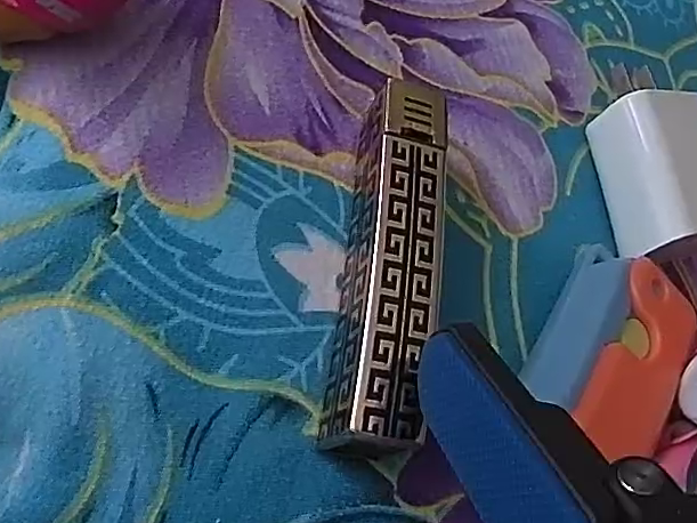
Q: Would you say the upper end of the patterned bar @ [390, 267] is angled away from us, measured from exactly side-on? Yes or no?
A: yes
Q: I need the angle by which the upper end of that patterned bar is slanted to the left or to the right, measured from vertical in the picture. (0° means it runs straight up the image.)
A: to the right by 8°
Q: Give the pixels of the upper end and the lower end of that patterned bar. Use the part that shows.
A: [408, 79] and [358, 452]
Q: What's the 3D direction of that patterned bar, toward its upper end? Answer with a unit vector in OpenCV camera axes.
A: x=0.14, y=-0.90, z=0.40
